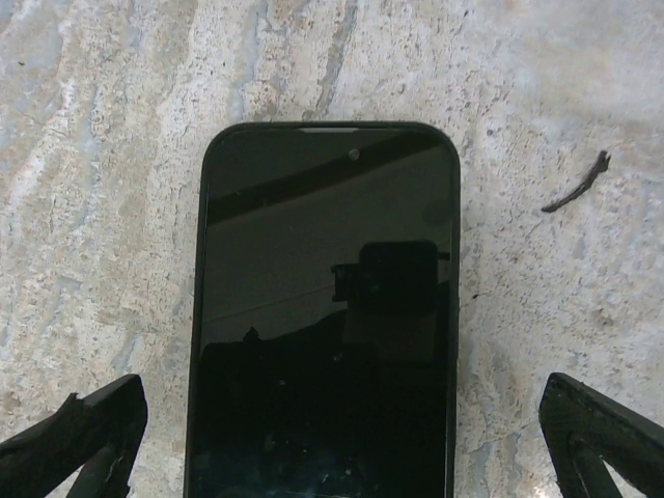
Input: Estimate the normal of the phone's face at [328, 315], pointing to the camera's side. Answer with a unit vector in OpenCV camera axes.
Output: (-0.13, -0.05, -0.99)
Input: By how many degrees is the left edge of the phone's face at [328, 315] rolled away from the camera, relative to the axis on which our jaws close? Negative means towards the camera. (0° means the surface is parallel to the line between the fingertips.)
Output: 6
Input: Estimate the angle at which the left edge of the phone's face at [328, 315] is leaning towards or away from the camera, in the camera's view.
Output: away from the camera by 8°
